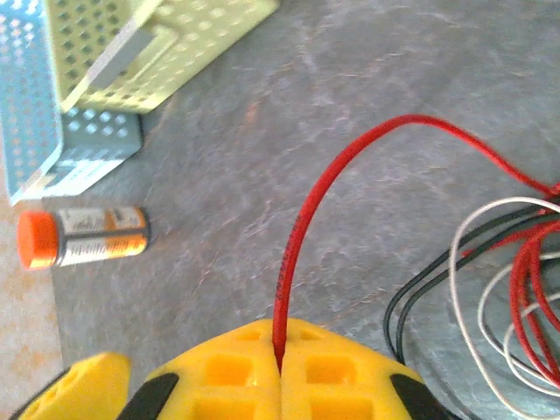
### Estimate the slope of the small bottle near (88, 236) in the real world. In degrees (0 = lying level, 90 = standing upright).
89 degrees.

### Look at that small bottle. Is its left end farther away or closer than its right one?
Closer.

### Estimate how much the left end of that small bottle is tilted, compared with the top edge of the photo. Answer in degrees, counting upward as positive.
-6

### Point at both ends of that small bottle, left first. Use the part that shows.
(17, 243) and (148, 229)

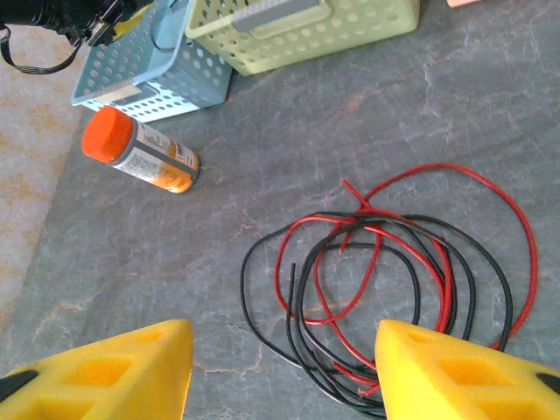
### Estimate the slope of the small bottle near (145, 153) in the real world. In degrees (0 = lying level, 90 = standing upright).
87 degrees.

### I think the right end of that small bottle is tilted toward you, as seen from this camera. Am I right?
No.

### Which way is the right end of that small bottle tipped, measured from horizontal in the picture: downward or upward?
Downward.

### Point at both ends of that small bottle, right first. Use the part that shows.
(195, 179) and (88, 124)

